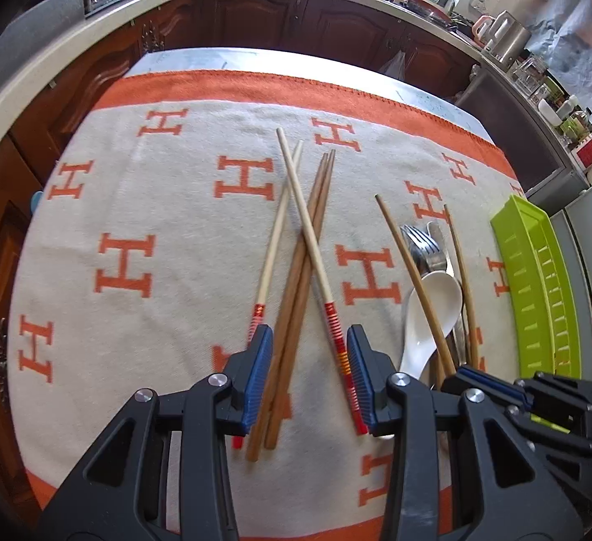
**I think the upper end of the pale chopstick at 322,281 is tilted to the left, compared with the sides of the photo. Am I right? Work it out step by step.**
Ends: upper 279,127; lower 362,433
Result: yes

